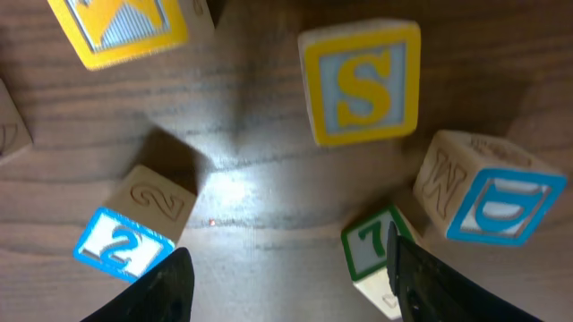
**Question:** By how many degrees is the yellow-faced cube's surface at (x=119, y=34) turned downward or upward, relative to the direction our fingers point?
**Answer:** Down by 2°

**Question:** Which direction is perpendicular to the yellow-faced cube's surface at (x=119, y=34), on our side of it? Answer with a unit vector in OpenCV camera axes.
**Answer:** x=0.03, y=0.45, z=-0.89

